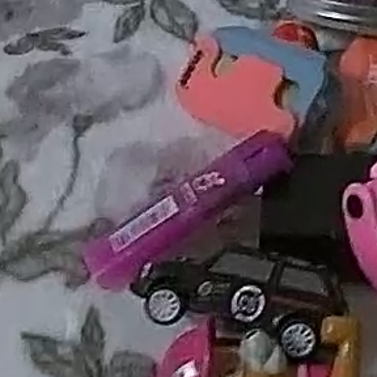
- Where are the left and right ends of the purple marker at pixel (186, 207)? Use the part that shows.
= (89, 274) and (284, 141)
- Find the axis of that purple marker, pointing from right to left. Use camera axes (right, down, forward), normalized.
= x=-0.82, y=0.56, z=0.09
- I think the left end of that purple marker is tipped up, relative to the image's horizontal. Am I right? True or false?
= False.
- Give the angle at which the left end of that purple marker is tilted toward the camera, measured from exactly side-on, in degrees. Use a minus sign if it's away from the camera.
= -6
